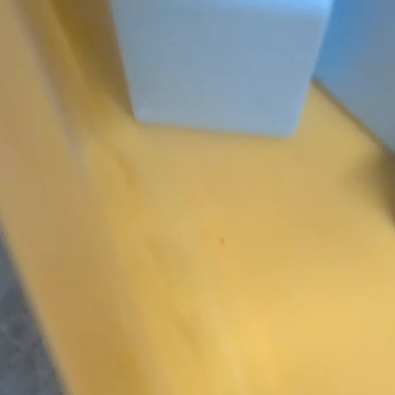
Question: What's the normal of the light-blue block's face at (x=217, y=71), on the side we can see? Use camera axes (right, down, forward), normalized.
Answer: [-0.09, 0.91, -0.40]

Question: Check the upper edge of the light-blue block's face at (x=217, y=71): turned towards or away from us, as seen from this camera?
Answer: Towards.

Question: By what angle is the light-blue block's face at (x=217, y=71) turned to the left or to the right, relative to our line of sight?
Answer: Left by 8 degrees.

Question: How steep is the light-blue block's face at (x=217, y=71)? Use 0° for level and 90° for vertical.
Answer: 89 degrees.

